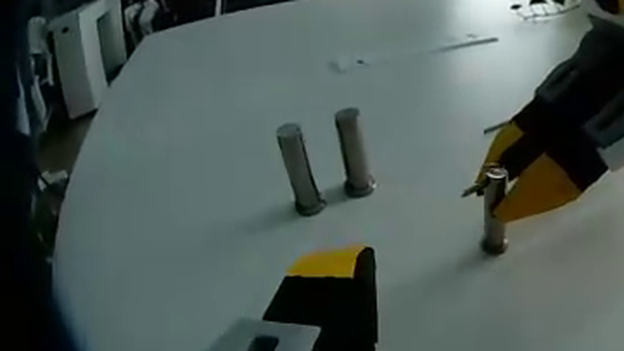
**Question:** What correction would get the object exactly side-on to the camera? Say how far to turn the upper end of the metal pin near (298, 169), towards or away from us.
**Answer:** turn it 32 degrees away from us

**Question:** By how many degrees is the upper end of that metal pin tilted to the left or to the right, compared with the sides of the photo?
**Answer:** 16 degrees to the left

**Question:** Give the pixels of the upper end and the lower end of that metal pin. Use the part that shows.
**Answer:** (286, 124) and (313, 214)

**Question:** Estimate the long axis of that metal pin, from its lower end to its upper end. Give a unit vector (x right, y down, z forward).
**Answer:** [-0.23, -0.81, -0.55]

